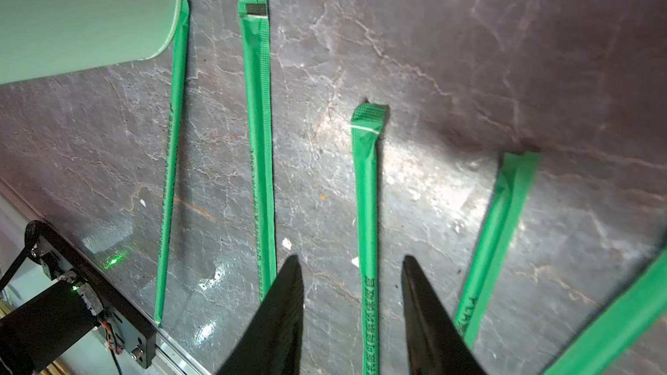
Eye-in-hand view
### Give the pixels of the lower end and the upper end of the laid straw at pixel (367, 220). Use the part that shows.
(371, 374) and (364, 101)

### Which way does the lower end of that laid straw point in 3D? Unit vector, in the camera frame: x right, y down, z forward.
(0.07, 0.84, 0.54)

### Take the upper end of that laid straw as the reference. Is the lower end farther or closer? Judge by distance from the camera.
Farther.

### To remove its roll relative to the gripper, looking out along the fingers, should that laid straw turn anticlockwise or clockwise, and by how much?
Turn it 3° clockwise.

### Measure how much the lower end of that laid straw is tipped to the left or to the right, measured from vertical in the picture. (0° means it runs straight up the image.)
1° right.

